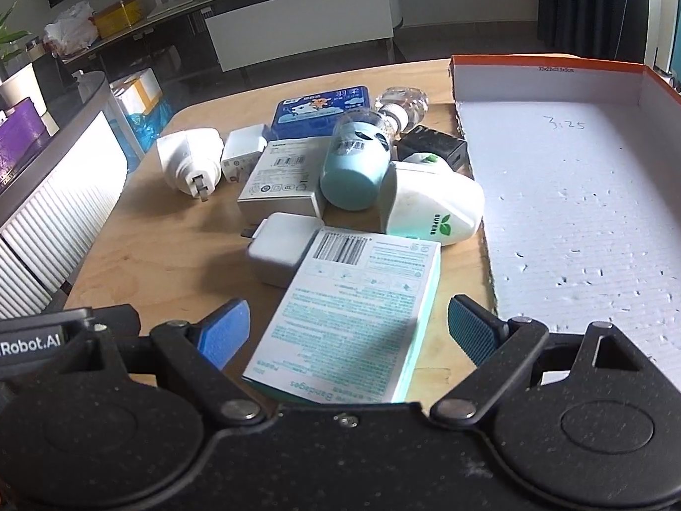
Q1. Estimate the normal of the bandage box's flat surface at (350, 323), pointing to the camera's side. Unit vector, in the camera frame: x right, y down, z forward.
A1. (-0.19, -0.62, -0.76)

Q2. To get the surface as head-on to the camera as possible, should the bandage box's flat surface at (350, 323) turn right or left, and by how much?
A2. Turn it 11° right.

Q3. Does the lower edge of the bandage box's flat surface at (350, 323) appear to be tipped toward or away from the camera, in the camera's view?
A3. Toward the camera.

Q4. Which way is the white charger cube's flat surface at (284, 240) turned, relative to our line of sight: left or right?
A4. Left.

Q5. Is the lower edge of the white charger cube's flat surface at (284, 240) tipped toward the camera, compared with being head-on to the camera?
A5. Yes.

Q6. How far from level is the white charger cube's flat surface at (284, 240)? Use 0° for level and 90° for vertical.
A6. 1°.

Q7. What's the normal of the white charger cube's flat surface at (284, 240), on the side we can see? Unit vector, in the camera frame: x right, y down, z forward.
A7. (-0.18, -0.61, -0.77)

